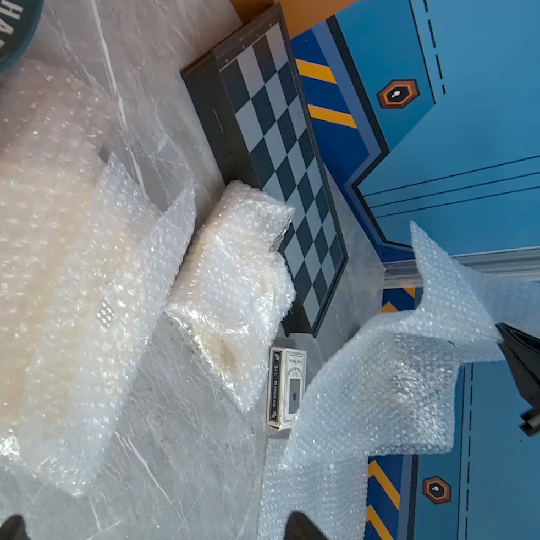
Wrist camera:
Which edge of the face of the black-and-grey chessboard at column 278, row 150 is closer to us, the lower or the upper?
lower
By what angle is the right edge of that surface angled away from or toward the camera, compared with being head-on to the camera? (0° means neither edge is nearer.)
away by 63°
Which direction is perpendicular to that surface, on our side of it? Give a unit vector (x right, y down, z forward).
[0.87, -0.07, -0.48]
